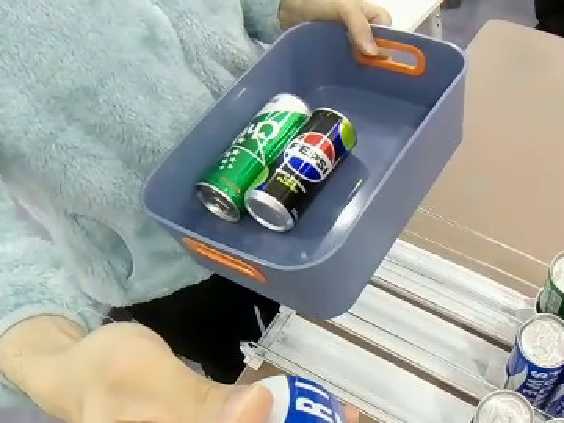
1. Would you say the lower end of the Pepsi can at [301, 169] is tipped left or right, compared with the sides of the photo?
Left.
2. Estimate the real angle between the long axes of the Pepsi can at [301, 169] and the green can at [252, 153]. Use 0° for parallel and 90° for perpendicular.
3 degrees.
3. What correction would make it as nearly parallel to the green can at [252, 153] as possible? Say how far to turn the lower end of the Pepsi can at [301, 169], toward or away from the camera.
Turn it toward the camera by 2 degrees.
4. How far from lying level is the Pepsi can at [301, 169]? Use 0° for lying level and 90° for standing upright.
3 degrees.
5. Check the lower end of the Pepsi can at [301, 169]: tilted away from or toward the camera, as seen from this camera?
Toward.
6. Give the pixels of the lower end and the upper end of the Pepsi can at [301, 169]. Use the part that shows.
[258, 222] and [344, 116]
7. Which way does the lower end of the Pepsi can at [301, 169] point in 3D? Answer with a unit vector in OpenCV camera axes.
(-0.57, 0.75, -0.34)
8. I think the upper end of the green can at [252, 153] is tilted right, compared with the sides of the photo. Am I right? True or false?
True.
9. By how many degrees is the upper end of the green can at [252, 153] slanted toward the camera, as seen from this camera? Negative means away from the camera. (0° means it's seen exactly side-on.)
-25
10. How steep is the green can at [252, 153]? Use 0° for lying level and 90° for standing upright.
2 degrees.
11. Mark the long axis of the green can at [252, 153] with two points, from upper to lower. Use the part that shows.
[299, 97] and [208, 210]
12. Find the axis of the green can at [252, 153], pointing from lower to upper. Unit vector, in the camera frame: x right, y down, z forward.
(0.54, -0.75, 0.37)
